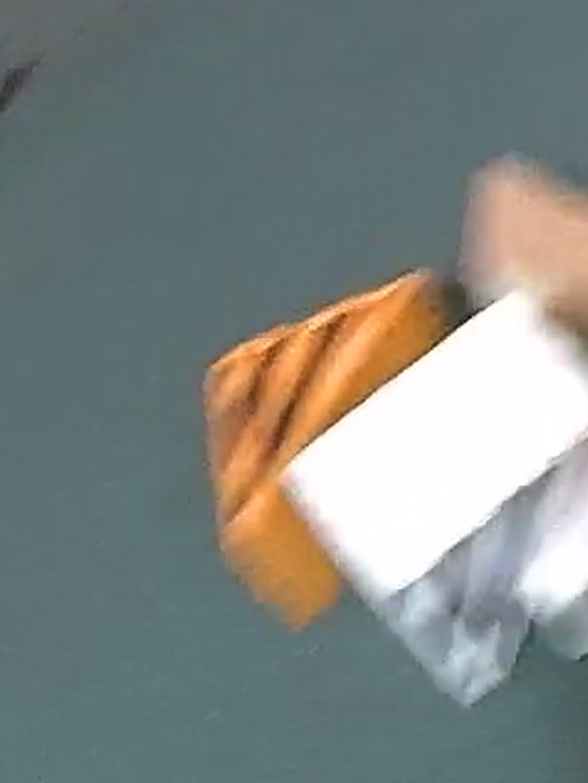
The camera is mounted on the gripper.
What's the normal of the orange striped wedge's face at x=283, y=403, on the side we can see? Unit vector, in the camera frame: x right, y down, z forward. (-0.40, -0.59, -0.70)
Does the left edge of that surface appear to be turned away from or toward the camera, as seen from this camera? away
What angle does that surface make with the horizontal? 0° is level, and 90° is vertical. 0 degrees
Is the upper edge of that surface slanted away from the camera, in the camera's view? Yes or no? yes
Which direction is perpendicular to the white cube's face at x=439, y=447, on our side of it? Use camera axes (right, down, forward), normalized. (-0.42, -0.52, -0.74)
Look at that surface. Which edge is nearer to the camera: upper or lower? lower
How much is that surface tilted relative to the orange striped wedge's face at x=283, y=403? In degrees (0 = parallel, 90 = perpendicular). 5 degrees
